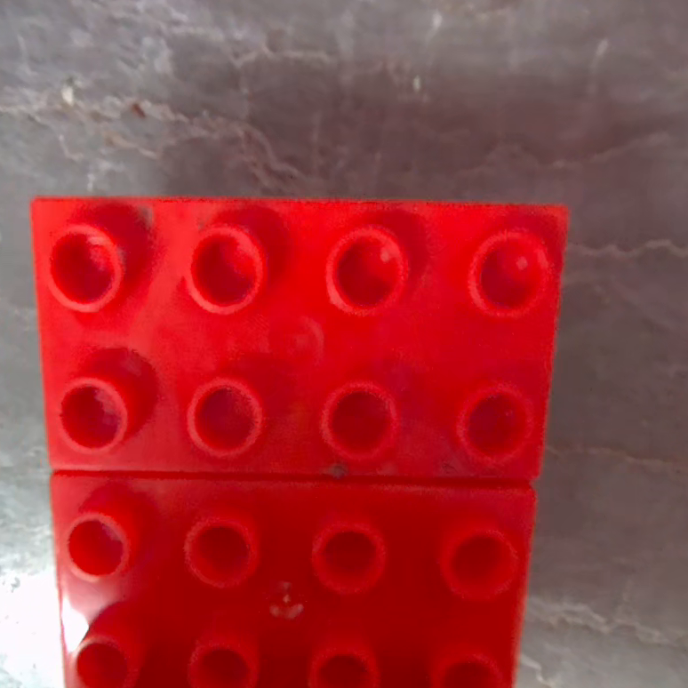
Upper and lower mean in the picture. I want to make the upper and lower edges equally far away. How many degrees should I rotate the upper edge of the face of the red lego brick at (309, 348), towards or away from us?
Turn it away from us by 3°
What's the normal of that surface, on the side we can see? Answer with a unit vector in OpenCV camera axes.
(0.02, 0.05, -1.00)
